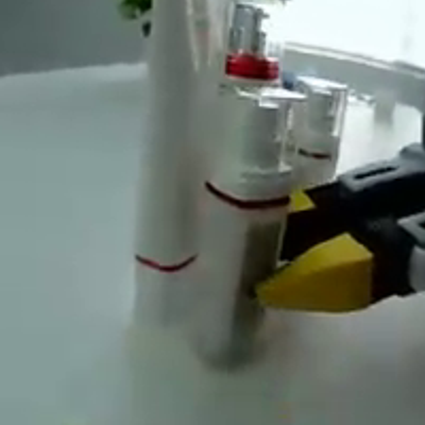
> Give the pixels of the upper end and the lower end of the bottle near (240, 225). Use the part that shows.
(261, 86) and (215, 364)
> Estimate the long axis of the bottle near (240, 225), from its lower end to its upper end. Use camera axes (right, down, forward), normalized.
x=0.14, y=-0.95, z=-0.27
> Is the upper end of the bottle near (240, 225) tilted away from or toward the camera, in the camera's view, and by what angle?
Toward the camera by 19 degrees
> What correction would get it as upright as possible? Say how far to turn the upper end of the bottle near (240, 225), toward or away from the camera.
Turn it toward the camera by 7 degrees
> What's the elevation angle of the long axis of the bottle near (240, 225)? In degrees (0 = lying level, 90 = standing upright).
83 degrees
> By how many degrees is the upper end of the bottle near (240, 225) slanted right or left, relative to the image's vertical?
Right by 9 degrees
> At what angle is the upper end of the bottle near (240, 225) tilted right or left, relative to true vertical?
0 degrees
